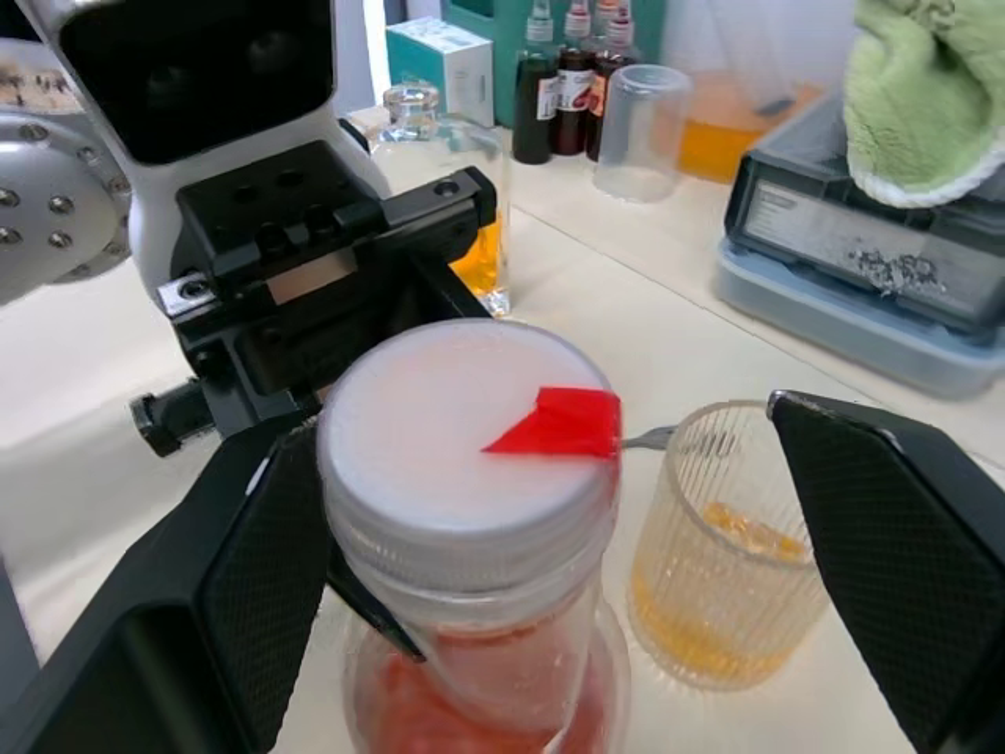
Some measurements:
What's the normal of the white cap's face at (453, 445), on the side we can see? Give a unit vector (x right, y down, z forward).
(0.00, -0.73, -0.68)
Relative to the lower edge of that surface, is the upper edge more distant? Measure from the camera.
yes
